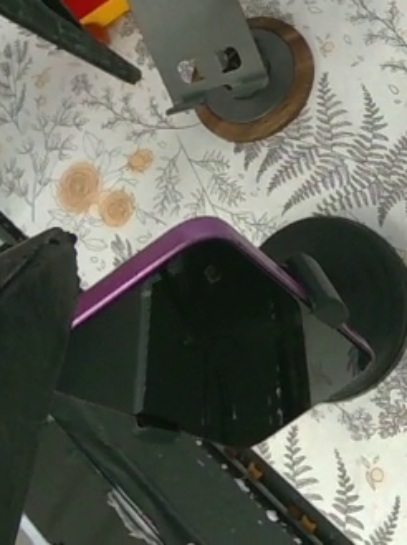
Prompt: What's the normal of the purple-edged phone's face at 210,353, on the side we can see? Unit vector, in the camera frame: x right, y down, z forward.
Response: [0.43, 0.72, -0.54]

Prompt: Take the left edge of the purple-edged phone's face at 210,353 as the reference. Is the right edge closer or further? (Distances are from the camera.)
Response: further

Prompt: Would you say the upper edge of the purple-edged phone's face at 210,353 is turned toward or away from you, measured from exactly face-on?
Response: toward

